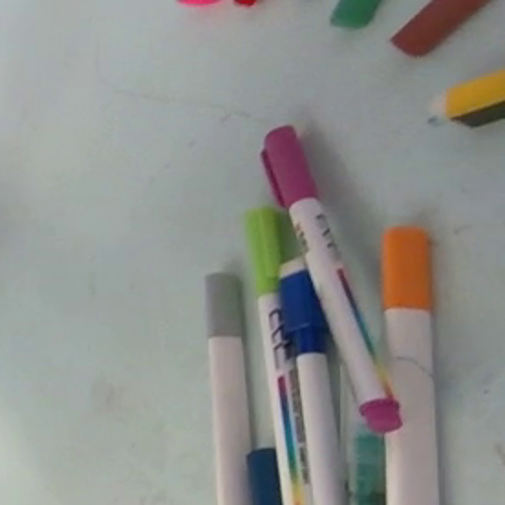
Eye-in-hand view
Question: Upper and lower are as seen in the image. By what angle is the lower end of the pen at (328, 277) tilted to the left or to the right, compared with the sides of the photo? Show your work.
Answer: Ends: lower (386, 432); upper (273, 129)
Result: 20 degrees right

